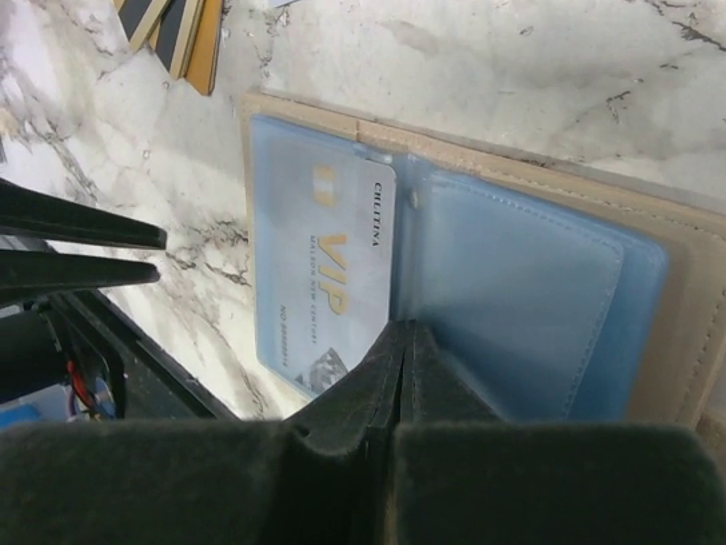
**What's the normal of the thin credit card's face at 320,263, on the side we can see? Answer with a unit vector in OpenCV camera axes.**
x=-0.70, y=0.26, z=-0.66

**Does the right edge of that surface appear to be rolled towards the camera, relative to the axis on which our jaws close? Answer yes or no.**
yes

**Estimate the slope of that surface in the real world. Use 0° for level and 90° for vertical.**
2 degrees

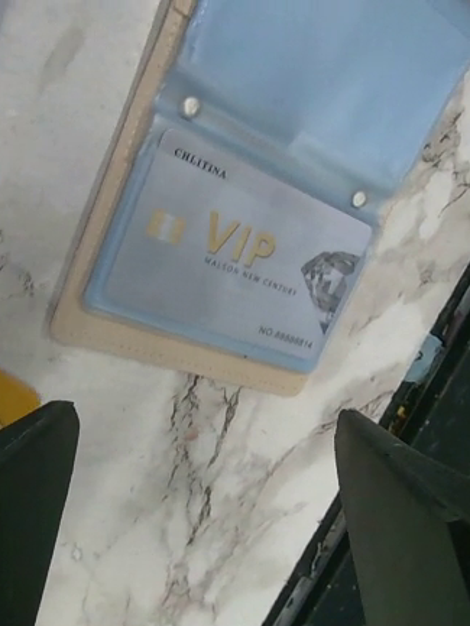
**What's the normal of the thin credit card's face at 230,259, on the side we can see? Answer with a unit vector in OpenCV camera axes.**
x=0.42, y=0.33, z=-0.85

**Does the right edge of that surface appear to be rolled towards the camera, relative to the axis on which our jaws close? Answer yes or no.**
no

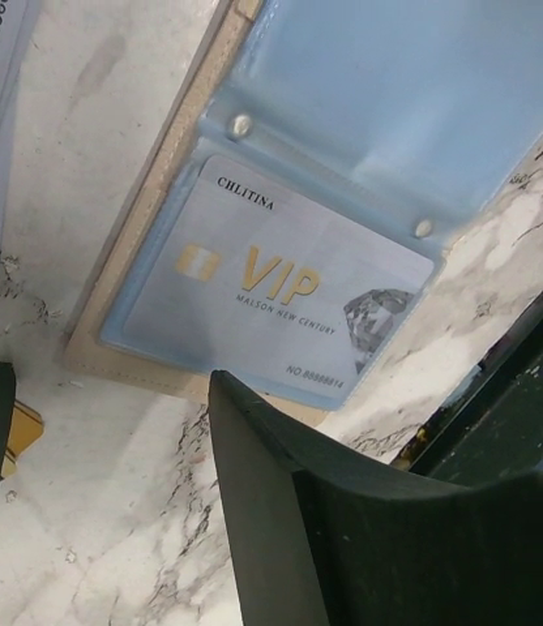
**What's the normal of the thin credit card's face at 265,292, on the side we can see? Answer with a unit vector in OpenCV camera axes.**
x=0.44, y=0.47, z=-0.77

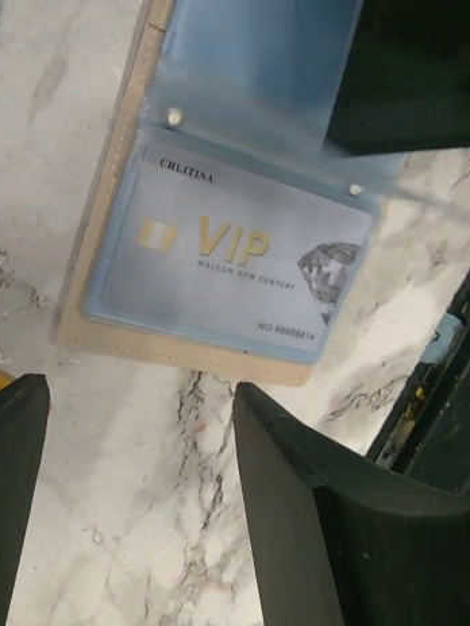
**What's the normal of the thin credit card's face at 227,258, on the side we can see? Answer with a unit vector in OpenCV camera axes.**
x=0.39, y=0.35, z=-0.85

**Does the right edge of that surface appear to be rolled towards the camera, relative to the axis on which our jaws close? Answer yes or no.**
no

